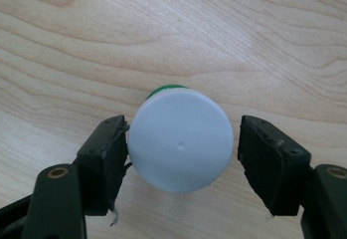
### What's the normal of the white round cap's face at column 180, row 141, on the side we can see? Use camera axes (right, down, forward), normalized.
(0.04, 0.22, -0.97)

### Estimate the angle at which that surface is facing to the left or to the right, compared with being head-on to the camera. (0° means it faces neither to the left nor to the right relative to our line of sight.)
right by 4°

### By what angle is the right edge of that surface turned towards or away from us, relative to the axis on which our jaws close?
0°

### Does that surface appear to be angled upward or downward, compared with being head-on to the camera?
down

